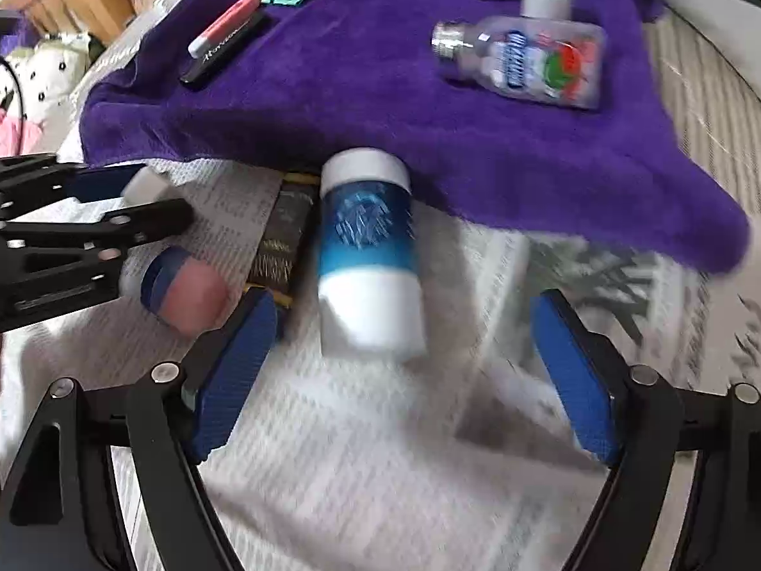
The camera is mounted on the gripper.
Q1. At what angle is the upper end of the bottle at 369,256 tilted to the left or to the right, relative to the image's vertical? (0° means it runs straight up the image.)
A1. To the left by 3 degrees.

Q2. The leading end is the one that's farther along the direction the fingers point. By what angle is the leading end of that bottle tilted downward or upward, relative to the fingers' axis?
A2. Upward by 45 degrees.

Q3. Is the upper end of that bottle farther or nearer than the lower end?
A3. Farther.

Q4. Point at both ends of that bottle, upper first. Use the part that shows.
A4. 365,147 and 376,364

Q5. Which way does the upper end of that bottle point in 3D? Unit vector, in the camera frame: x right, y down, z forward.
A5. (-0.06, -0.96, 0.28)

